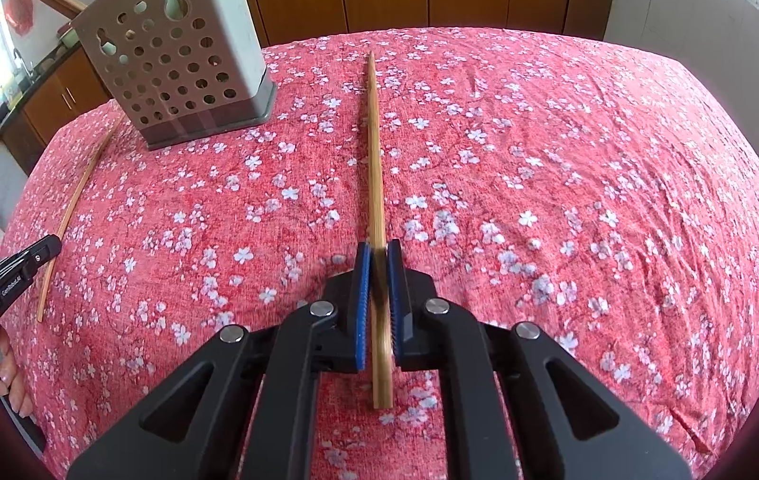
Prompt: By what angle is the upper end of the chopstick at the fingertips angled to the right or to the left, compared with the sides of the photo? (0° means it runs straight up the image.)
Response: Left by 2 degrees

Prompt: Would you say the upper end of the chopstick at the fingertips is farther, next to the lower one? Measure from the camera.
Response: Yes

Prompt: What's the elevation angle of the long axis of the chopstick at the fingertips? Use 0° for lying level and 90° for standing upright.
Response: 1 degree

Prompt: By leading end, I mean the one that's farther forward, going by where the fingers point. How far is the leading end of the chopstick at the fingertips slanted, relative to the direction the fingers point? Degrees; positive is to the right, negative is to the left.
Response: -3

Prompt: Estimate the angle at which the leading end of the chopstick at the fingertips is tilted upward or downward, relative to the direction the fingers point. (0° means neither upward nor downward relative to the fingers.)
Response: Up by 36 degrees

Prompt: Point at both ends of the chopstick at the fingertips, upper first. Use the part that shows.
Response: (370,52) and (384,409)

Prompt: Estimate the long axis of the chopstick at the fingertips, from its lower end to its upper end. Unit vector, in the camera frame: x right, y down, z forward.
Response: x=-0.04, y=-0.89, z=0.45

